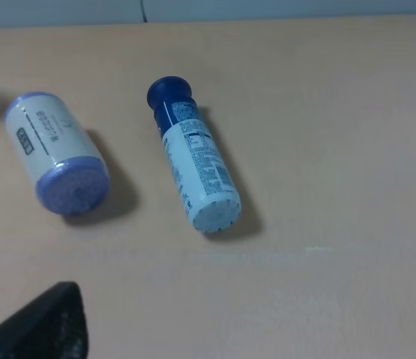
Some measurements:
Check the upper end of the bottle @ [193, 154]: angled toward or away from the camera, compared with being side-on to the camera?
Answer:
away
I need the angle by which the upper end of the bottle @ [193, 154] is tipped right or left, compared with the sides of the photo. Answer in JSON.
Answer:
{"direction": "left", "degrees": 21}
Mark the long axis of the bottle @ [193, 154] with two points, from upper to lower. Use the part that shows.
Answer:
[164, 77] and [221, 229]
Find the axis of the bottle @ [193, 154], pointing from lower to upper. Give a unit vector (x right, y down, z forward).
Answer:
x=-0.29, y=-0.75, z=0.60
